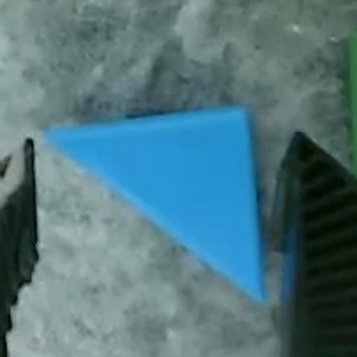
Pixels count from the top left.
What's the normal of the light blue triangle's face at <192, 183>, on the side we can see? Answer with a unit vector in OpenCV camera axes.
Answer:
x=0.12, y=0.32, z=-0.94
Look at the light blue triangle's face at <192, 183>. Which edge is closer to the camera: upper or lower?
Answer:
upper
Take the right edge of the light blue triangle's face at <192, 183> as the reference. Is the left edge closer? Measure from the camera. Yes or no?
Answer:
yes
